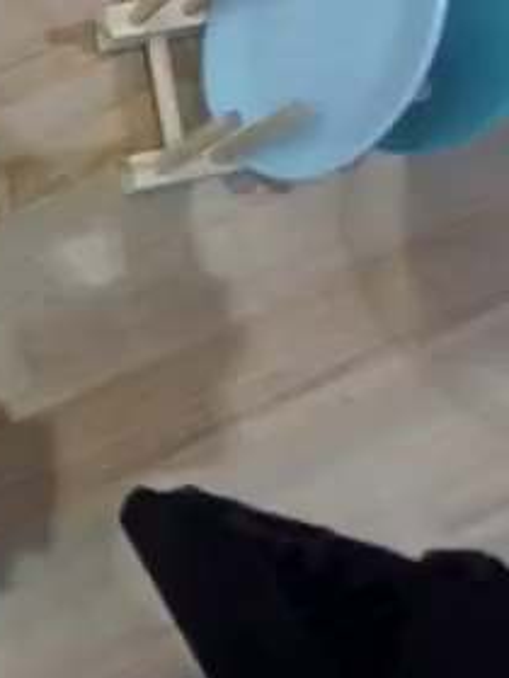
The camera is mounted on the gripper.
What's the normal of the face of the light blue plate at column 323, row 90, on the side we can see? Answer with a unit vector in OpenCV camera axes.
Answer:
(-0.74, 0.08, -0.67)
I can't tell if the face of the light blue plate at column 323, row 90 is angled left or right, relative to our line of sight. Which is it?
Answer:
left
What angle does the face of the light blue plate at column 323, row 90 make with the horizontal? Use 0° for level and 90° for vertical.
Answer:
80 degrees
